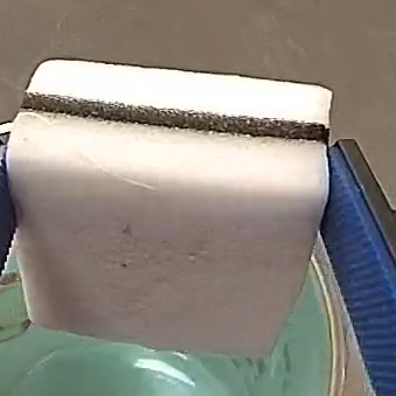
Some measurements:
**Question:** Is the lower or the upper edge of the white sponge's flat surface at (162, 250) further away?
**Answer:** the lower edge

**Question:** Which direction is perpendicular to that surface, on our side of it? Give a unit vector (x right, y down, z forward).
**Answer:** x=-0.09, y=0.74, z=-0.66

